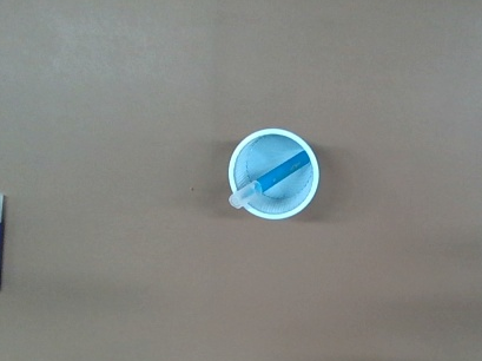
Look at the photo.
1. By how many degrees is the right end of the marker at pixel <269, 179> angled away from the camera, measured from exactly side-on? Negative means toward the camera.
45
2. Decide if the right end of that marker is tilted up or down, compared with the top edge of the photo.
up
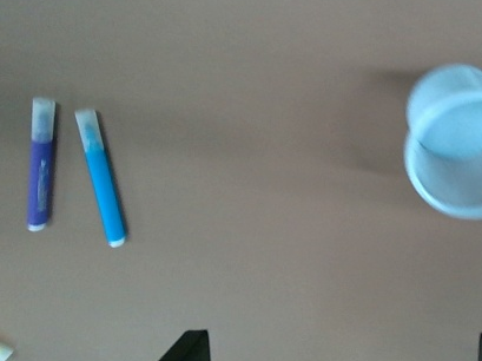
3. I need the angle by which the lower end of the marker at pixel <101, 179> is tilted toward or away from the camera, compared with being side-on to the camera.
21° away
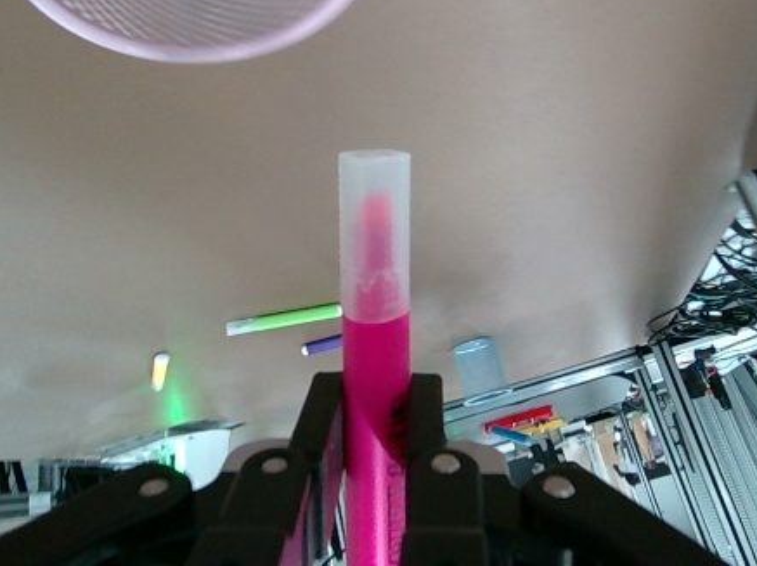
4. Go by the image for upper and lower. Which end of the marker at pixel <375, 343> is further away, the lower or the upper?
lower
